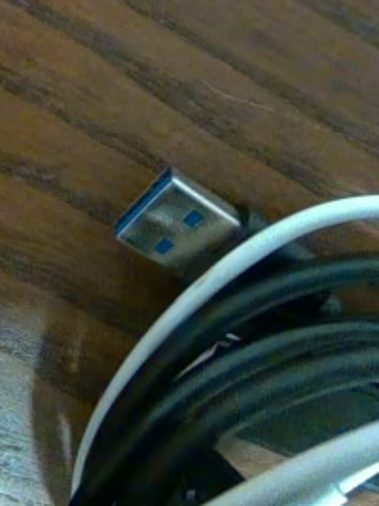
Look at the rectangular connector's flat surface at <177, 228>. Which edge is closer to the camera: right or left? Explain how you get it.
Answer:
Normal (right, down, forward): x=0.28, y=0.42, z=-0.86
Result: Left
